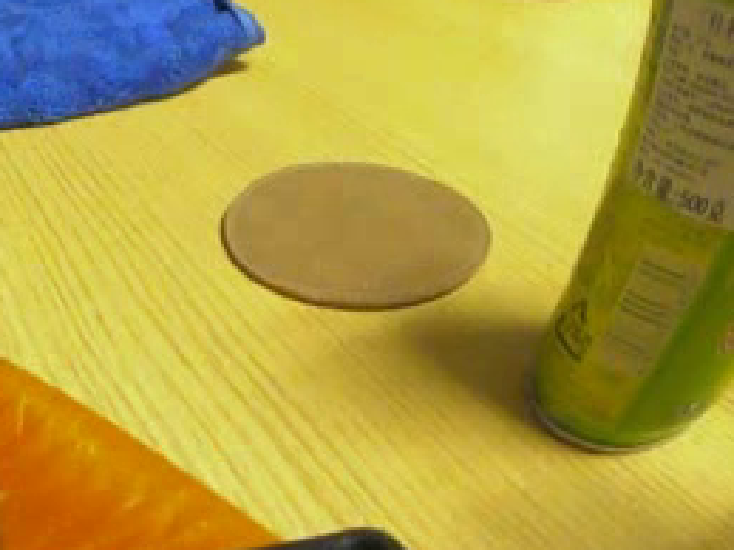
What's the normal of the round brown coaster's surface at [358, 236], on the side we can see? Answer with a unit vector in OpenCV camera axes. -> (0.16, -0.79, -0.59)
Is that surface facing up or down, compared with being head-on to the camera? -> up
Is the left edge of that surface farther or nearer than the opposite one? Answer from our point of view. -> nearer
